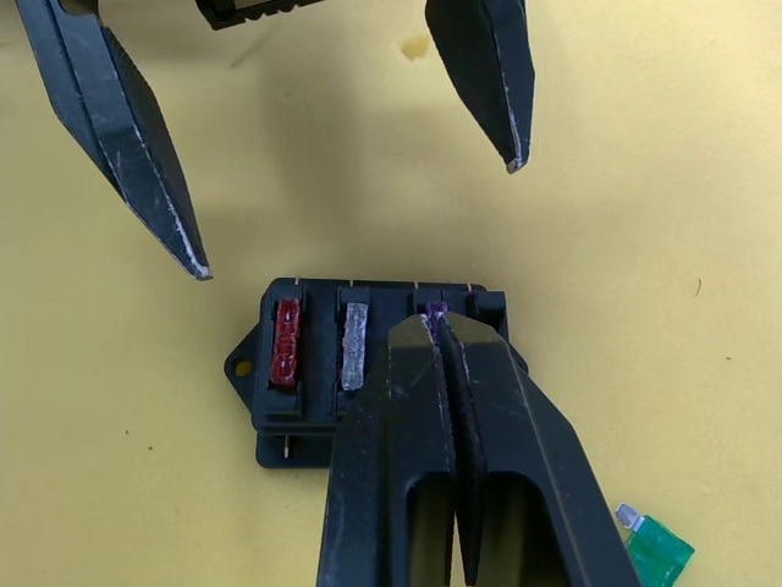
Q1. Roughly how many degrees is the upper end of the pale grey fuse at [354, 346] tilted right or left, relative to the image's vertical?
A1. 3° right

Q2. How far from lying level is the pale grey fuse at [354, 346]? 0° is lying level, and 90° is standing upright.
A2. 1°

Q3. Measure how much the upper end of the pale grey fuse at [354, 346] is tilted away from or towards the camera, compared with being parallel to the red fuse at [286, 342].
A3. 1° towards

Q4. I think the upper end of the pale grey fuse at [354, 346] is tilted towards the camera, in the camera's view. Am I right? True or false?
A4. false

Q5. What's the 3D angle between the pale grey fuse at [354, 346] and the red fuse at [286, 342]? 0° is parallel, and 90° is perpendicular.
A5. 1°

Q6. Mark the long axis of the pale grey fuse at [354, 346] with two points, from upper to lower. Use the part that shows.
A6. [356, 302] and [352, 389]

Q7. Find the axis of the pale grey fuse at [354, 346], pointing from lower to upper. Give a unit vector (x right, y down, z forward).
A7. [0.02, -0.93, 0.36]

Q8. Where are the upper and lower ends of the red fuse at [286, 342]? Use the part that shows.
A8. [290, 298] and [282, 387]

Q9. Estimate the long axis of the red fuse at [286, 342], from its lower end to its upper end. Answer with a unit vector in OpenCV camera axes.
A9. [0.01, -0.93, 0.38]

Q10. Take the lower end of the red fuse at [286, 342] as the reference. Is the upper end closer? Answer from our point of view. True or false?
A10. false

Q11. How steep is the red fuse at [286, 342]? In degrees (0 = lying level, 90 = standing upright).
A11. 2°

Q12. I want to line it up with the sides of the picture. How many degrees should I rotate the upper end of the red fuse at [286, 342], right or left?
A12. turn it 5° left

